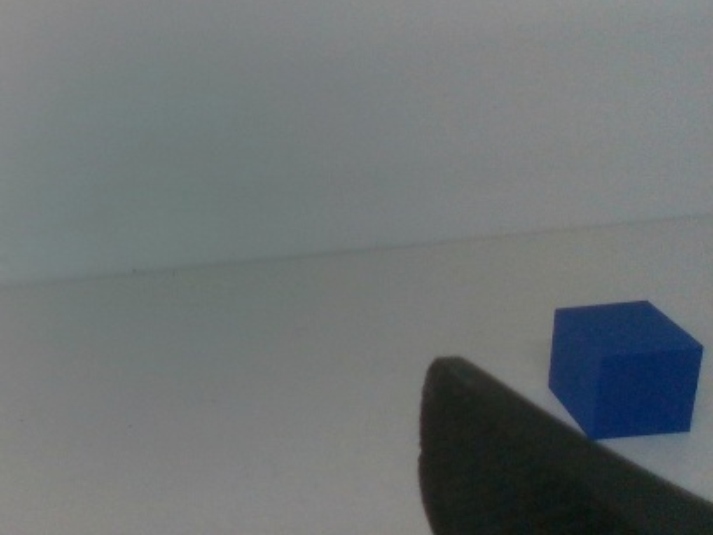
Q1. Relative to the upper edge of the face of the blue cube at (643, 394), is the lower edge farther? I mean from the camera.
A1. Yes.

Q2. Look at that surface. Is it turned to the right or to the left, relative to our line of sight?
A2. Right.

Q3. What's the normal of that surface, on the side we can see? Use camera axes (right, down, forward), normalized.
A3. [0.21, 0.37, -0.90]

